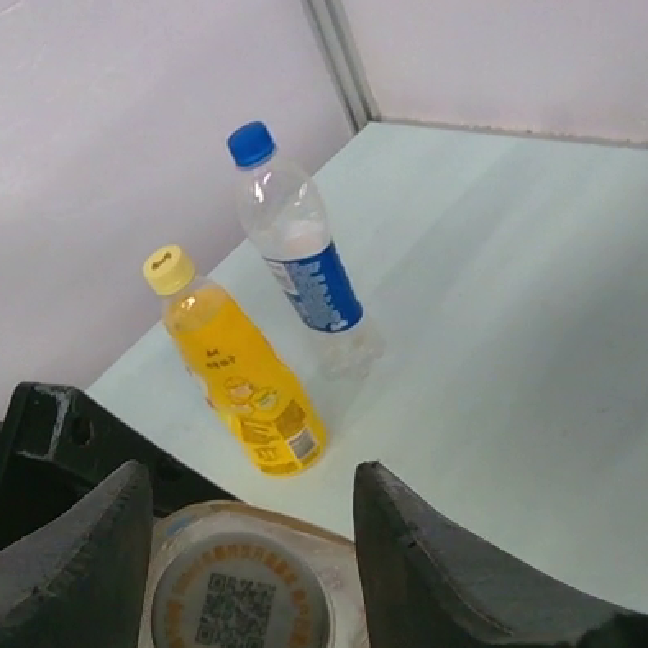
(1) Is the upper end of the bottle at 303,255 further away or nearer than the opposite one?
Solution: nearer
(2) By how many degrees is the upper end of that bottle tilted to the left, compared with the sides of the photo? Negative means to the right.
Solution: 27
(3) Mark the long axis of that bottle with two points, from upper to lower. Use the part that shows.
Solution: 238,128 and 364,376
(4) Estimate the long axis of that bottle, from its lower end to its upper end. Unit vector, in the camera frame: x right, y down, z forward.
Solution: (-0.39, -0.75, -0.54)
